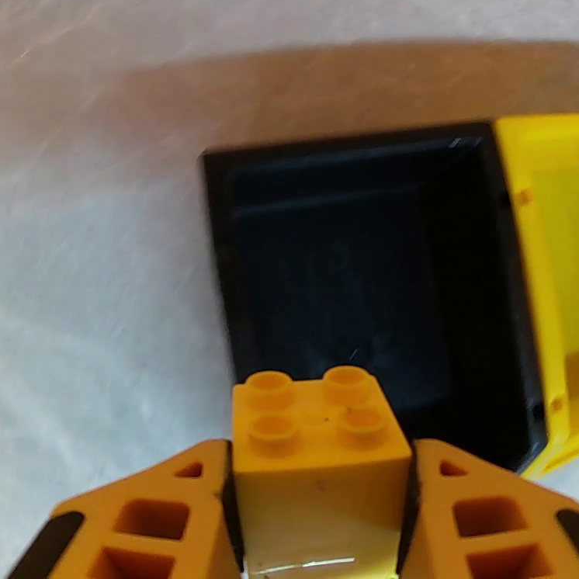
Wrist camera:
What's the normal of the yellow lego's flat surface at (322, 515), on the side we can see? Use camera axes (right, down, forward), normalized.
x=0.06, y=0.28, z=-0.96

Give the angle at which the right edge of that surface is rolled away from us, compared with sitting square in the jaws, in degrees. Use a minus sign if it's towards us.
2

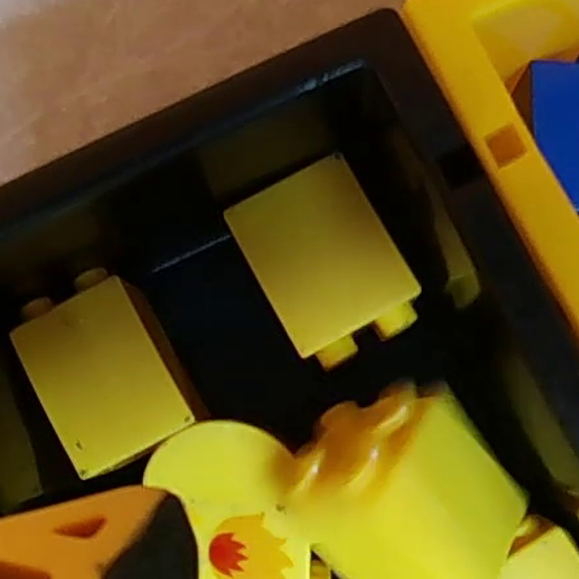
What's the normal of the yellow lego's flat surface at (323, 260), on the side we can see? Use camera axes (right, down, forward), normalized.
x=-0.07, y=-0.09, z=-0.99

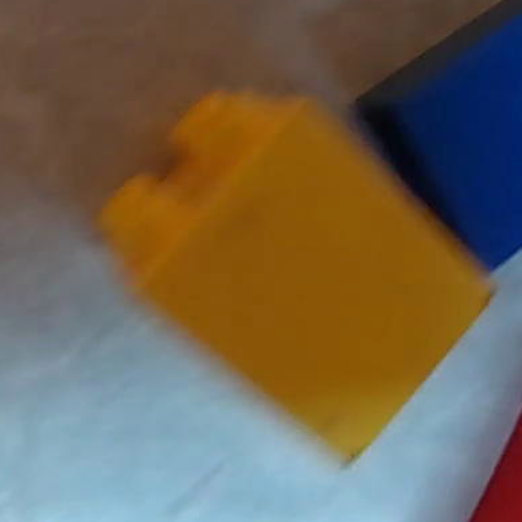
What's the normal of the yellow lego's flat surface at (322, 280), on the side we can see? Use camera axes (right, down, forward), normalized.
x=0.26, y=0.17, z=-0.95

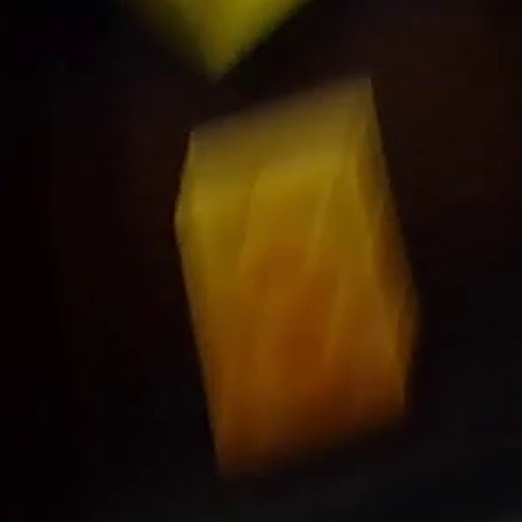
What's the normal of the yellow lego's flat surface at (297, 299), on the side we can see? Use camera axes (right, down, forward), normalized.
x=-0.20, y=-0.34, z=-0.92

